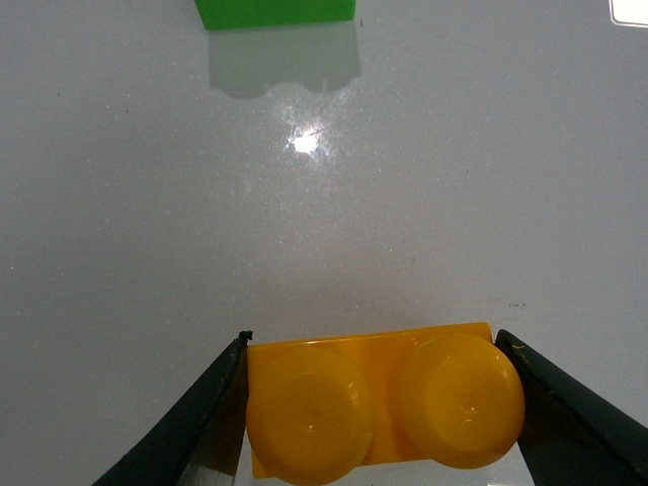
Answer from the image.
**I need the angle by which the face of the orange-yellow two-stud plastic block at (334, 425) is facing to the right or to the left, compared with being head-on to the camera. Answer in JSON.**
{"direction": "right", "degrees": 1}

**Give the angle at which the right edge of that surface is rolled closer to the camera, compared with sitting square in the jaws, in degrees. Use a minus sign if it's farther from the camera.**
2

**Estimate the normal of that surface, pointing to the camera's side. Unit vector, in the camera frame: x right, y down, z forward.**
x=-0.01, y=-0.30, z=-0.95

